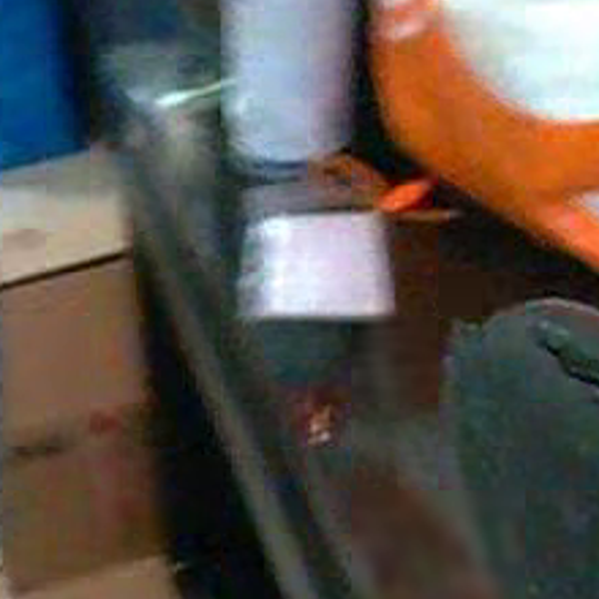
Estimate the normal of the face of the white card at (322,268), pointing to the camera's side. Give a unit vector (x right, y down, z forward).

x=-0.02, y=-0.80, z=-0.60

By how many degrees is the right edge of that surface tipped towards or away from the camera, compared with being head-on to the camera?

1 degree towards the camera

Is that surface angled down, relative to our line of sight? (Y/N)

N

